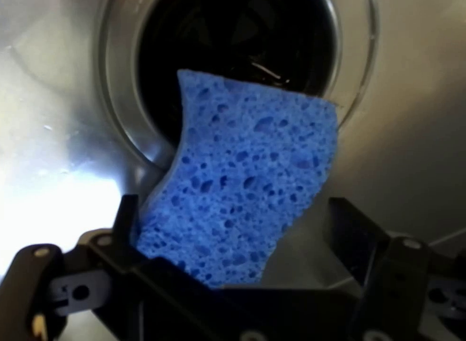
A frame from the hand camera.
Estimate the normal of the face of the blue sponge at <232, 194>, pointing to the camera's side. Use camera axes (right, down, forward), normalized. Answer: x=0.23, y=0.21, z=-0.95
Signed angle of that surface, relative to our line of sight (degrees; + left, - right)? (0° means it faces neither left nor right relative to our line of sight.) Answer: -14
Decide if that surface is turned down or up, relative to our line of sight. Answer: down
